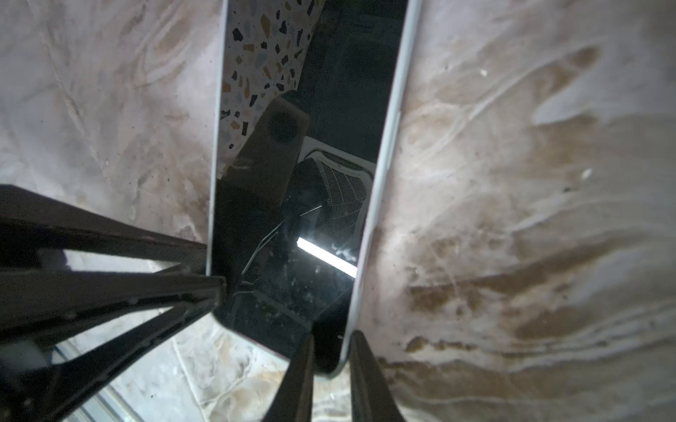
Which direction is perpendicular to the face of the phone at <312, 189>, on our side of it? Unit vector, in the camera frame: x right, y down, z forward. (-0.31, 0.12, -0.94)
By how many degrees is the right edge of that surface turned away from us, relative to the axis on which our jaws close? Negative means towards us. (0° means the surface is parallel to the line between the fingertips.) -20
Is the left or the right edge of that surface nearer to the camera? right
